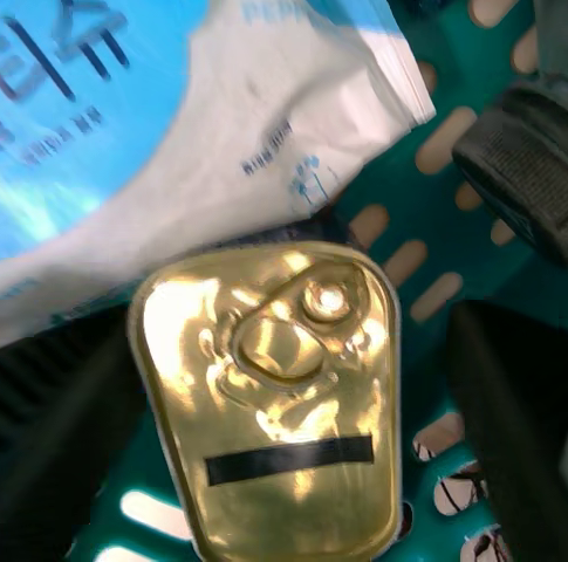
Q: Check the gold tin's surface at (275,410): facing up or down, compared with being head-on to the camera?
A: Down.
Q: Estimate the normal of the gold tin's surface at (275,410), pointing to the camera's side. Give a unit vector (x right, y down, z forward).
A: [0.01, 0.41, -0.91]
